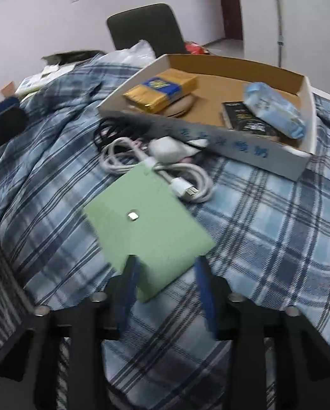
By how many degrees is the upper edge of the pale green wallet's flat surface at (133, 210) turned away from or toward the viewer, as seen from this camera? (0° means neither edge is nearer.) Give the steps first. Normal (right, down, forward): x=-0.18, y=-0.39, z=-0.90
Result: 23° away
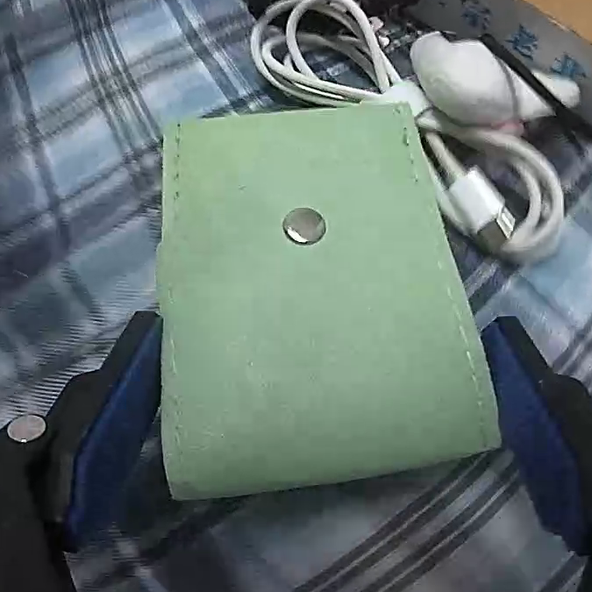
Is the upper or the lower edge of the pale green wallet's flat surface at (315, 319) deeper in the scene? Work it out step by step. Normal (right, down, forward): x=0.02, y=-0.37, z=-0.93
Result: upper
